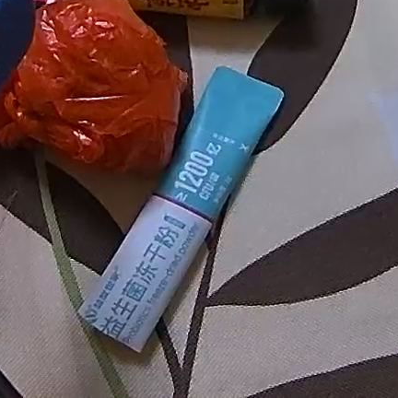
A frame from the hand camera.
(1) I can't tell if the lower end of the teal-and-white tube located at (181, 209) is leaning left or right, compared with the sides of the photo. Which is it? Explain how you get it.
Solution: Ends: lower (102, 335); upper (255, 77)
Result: left
